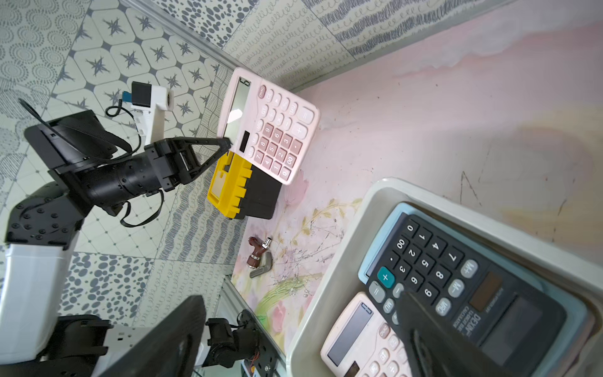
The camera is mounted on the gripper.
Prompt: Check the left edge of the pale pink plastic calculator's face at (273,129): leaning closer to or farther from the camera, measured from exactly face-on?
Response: Farther.

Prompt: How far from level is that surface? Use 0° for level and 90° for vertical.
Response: 41 degrees.

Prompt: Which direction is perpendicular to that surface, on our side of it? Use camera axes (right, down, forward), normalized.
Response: (-0.35, 0.23, -0.91)

